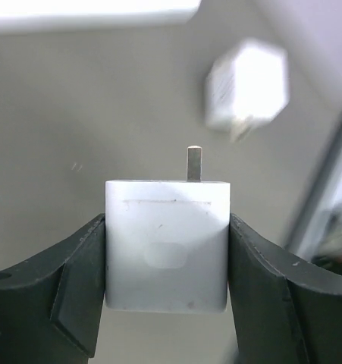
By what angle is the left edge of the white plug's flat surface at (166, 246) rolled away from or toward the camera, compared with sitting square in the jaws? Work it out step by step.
Normal (right, down, forward): (0.00, 0.02, -1.00)
Line between the fingertips: (1.00, 0.00, 0.00)
Result: 0°
